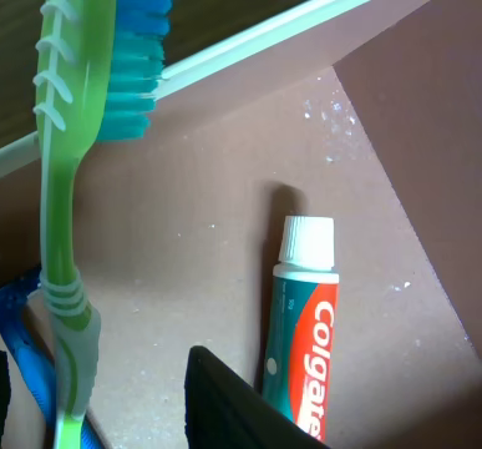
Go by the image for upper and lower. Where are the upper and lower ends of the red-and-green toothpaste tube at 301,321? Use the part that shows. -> 310,217 and 292,433
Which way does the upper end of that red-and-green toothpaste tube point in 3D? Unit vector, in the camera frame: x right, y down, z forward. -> [0.08, -0.99, 0.08]
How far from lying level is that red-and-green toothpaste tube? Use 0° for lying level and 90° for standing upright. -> 1 deg
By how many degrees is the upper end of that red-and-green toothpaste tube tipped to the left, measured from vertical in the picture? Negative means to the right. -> -5
